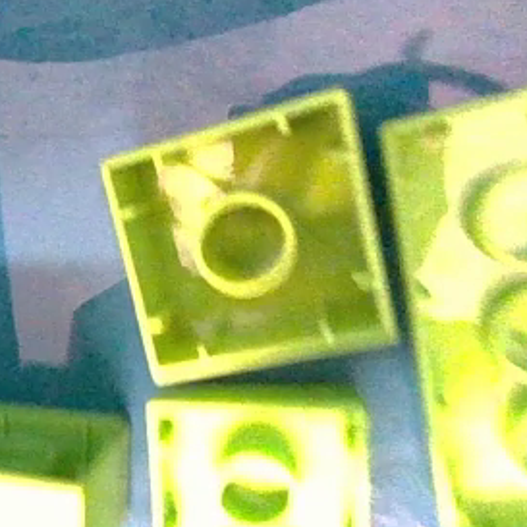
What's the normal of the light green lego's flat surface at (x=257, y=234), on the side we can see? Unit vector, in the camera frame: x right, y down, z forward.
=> [-0.09, 0.10, -0.99]
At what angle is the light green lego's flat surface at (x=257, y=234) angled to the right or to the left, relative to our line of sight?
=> 6 deg left
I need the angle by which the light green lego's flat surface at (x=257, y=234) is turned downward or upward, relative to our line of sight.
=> 4 deg down
